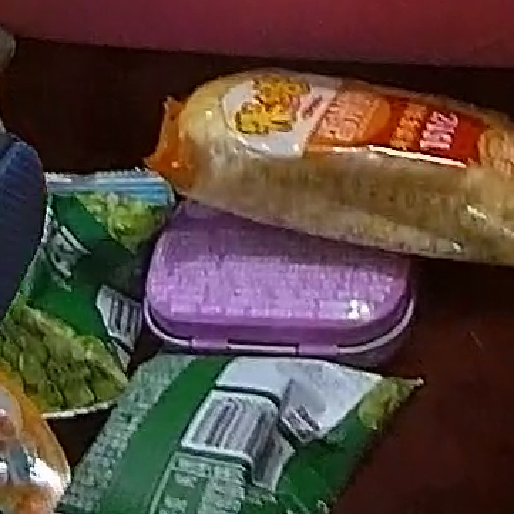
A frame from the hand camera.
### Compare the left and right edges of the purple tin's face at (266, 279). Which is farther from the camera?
the left edge

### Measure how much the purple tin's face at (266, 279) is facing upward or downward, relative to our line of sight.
42° upward

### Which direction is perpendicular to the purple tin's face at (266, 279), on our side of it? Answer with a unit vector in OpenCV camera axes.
[-0.22, -0.67, -0.71]

